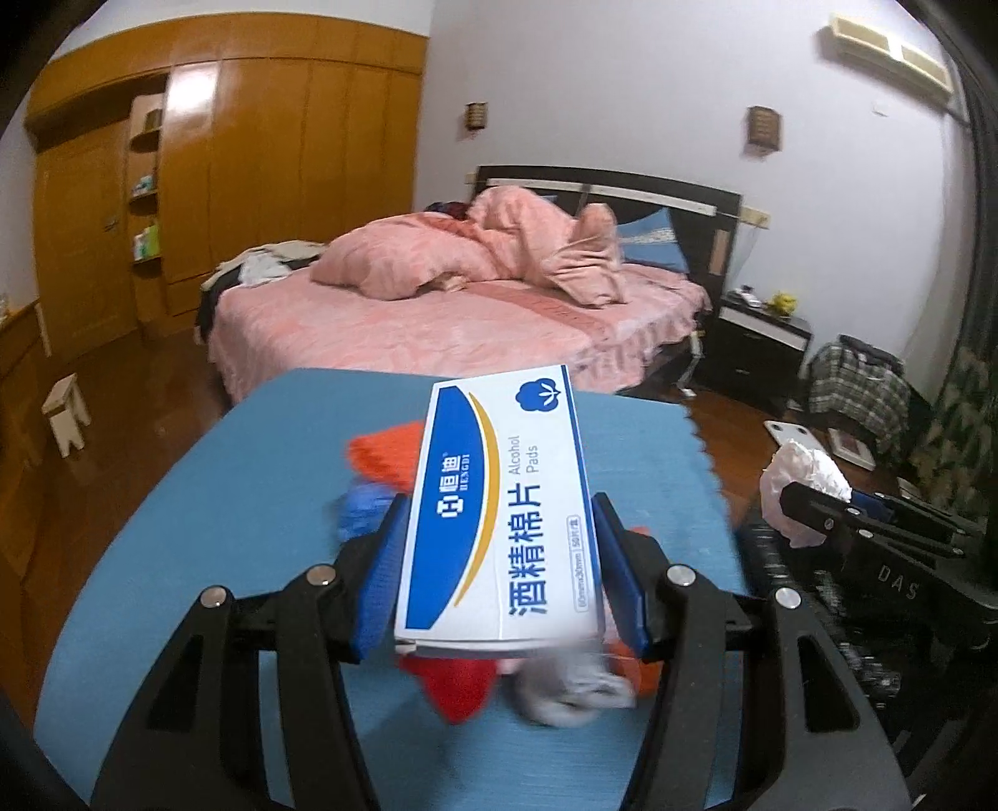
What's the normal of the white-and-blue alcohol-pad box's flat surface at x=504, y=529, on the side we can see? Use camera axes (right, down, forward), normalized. x=-0.15, y=-0.69, z=-0.71
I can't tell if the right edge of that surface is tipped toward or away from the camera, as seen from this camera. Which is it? Toward.
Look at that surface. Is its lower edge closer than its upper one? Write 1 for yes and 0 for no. 1
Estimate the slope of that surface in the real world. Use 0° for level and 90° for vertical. 20 degrees.
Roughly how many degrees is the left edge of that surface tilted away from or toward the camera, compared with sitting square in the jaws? 9 degrees away.
